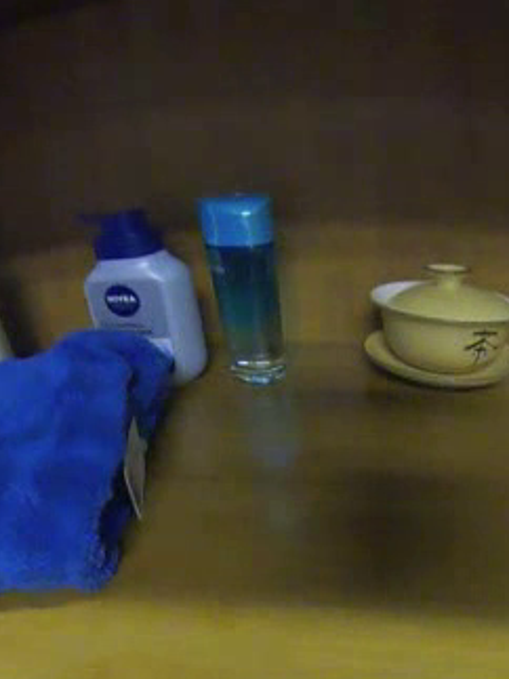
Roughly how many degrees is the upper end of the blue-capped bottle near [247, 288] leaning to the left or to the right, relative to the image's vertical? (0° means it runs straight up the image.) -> 11° left.
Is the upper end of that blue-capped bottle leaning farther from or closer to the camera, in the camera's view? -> Closer.
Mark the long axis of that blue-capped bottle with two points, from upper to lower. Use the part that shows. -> [229, 196] and [264, 384]
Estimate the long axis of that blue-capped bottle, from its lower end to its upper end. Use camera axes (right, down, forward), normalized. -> [-0.13, -0.88, -0.46]
